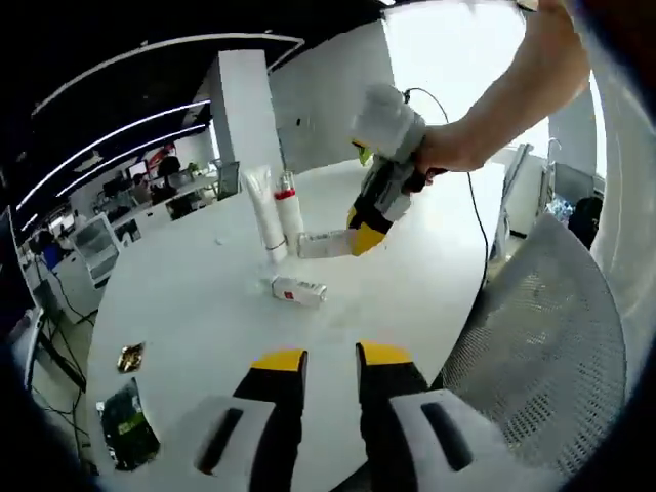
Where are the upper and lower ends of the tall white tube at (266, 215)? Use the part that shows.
(254, 168) and (280, 261)

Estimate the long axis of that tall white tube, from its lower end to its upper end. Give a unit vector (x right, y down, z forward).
x=-0.16, y=-0.87, z=-0.47

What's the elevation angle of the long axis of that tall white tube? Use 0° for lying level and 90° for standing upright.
88°

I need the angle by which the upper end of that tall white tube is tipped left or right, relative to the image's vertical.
16° left

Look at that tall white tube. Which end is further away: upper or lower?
lower

